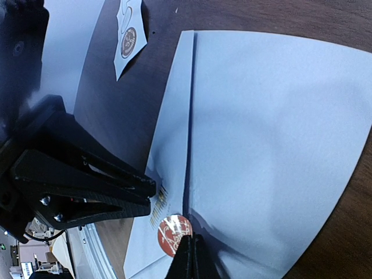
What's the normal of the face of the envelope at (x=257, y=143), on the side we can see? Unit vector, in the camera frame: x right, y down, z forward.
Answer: x=-0.74, y=-0.06, z=-0.67
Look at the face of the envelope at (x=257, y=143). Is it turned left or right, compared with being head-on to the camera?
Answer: Left
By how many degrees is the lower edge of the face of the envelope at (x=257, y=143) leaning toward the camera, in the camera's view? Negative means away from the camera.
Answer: 3
